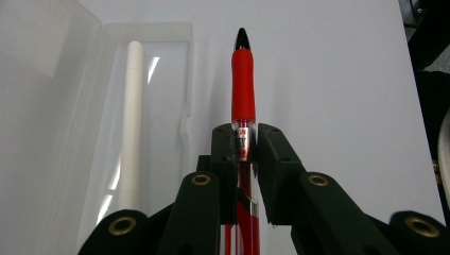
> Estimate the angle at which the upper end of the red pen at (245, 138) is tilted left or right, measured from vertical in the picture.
2 degrees left.
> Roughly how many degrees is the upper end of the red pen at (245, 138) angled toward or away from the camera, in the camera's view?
15 degrees away from the camera.
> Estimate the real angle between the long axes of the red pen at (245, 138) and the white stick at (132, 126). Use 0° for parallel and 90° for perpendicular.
9 degrees.
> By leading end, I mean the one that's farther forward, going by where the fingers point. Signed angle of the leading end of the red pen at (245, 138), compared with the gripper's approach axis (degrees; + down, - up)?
-58
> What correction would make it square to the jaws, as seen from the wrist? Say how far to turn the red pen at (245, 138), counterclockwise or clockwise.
Turn it 1 degree clockwise.
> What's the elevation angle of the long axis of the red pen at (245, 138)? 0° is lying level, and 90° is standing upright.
7 degrees.
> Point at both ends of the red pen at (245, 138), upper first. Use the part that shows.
(241, 28) and (249, 254)
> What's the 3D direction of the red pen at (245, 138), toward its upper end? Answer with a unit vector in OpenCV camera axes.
[-0.01, -0.97, 0.26]
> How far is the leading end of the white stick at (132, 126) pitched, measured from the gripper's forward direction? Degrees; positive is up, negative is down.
51
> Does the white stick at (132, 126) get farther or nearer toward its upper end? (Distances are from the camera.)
Farther.
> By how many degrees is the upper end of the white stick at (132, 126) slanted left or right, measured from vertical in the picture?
3 degrees right.
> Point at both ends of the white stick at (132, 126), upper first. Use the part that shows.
(136, 42) and (128, 210)
